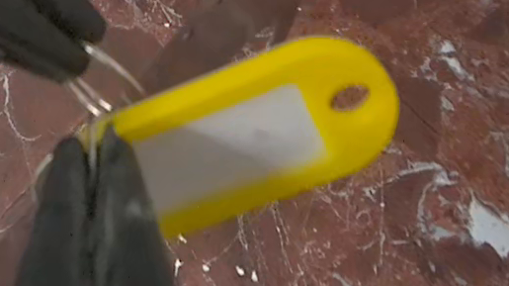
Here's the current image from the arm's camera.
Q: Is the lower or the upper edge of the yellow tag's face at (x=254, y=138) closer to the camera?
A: upper
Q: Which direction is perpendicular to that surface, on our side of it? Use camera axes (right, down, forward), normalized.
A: x=0.19, y=0.70, z=-0.69
